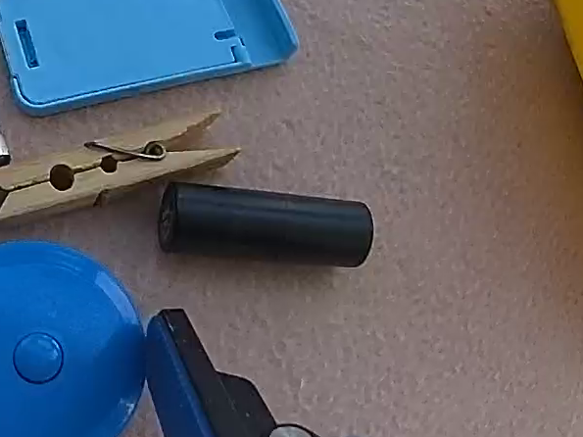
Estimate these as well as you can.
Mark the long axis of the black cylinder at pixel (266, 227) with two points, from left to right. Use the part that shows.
(159, 212) and (372, 241)
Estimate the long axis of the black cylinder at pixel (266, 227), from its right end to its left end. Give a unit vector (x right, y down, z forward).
[-0.89, -0.13, -0.43]
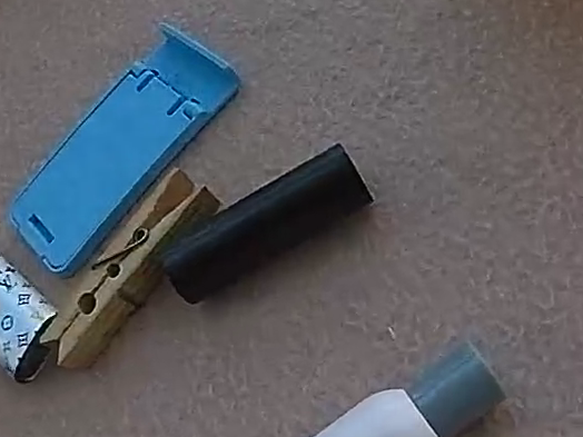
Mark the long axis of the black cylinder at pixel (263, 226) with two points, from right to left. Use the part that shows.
(358, 170) and (168, 284)
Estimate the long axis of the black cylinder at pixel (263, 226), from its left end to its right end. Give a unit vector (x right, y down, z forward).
[0.85, -0.51, -0.11]
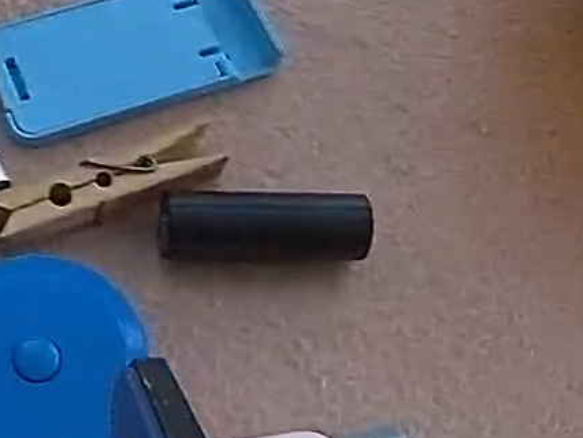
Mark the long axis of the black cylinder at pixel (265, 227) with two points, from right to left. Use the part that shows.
(373, 227) and (158, 227)
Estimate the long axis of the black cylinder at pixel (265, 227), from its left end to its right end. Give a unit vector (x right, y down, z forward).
[0.95, 0.00, 0.31]
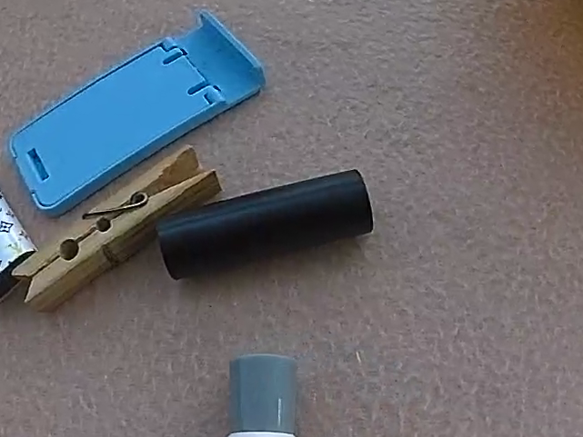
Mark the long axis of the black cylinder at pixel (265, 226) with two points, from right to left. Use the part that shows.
(369, 198) and (162, 256)
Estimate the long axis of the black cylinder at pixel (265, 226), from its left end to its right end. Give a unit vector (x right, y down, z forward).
[0.96, -0.27, 0.06]
